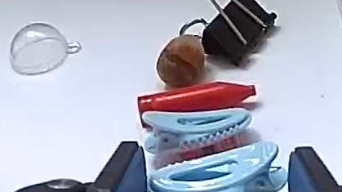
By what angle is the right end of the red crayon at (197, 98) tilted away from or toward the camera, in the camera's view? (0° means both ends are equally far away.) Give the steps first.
Ends: right (256, 91); left (137, 104)
Axis, left to right (right, down, forward): (0.99, -0.11, -0.08)
Result: 2 deg toward

